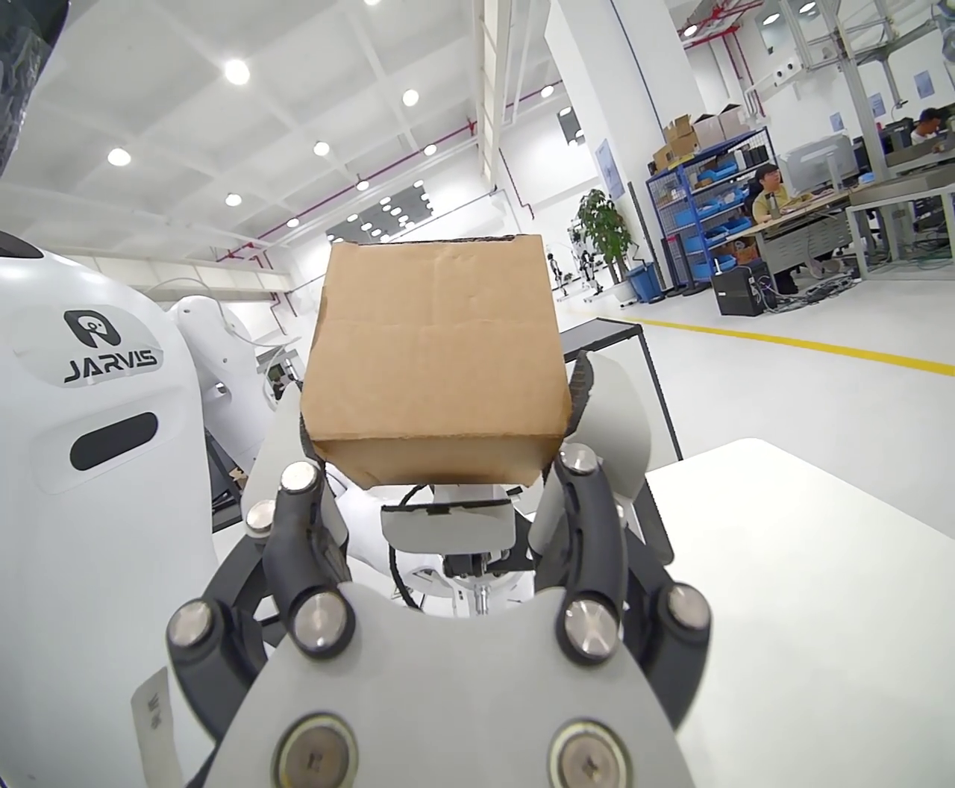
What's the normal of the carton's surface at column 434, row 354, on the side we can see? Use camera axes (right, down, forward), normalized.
x=0.02, y=-0.38, z=-0.92
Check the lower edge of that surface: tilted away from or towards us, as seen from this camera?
Towards us
